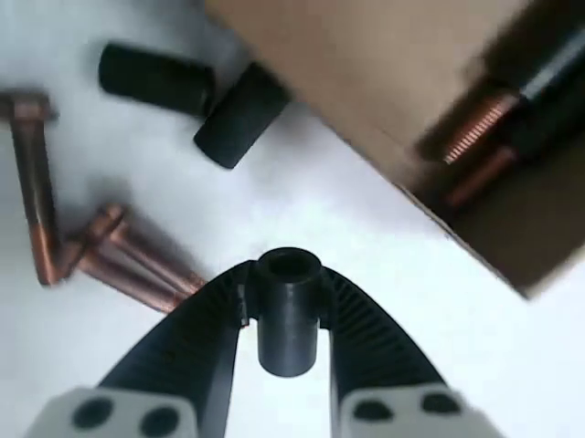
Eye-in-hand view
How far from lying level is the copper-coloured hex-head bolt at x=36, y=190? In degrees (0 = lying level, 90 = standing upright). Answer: 6°
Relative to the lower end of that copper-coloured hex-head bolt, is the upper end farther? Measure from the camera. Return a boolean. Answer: false
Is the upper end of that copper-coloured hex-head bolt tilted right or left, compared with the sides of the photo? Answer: left
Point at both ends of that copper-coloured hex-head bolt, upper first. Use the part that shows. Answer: x=22, y=91 and x=50, y=285
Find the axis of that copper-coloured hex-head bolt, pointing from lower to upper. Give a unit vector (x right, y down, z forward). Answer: (0.03, -0.95, -0.30)
